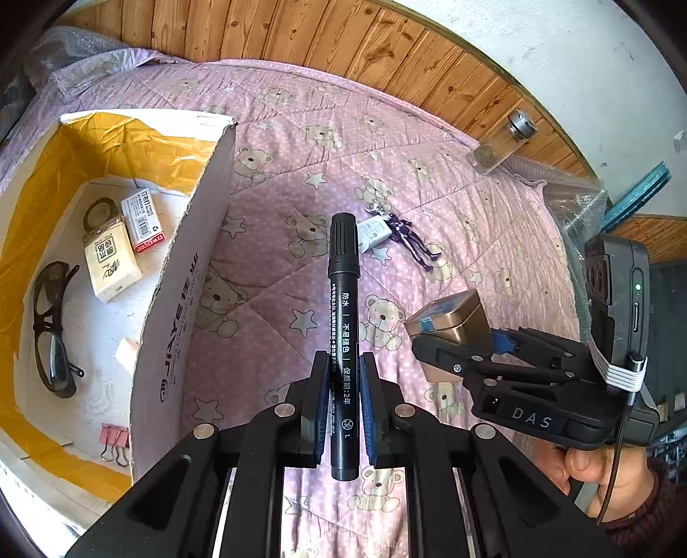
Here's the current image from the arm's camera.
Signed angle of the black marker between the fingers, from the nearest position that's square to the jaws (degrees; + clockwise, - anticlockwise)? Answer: -1
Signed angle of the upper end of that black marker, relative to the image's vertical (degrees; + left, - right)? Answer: 1
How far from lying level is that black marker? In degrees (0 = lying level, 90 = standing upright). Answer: 5°
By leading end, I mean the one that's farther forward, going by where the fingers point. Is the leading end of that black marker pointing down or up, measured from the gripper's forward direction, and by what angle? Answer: 61° up
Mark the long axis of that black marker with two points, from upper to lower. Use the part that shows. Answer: [343, 212] and [346, 481]
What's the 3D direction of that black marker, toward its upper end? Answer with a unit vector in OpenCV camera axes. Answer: x=-0.01, y=-0.96, z=0.29
